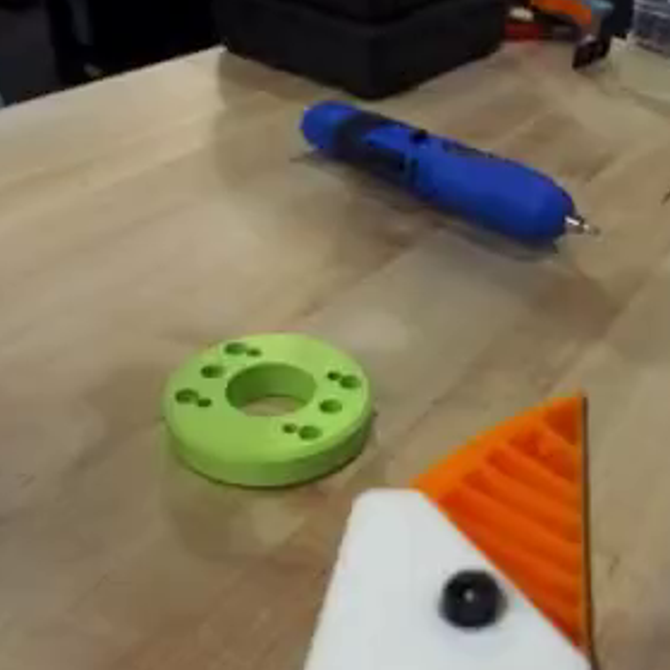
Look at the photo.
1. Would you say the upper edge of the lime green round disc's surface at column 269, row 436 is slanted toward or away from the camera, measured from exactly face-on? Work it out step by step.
Normal (right, down, forward): [-0.01, -0.81, -0.59]
Result: Away.
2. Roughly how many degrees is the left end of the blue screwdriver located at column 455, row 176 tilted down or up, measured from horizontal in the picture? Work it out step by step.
Ends: left column 304, row 114; right column 595, row 234
Result: 22 degrees up.
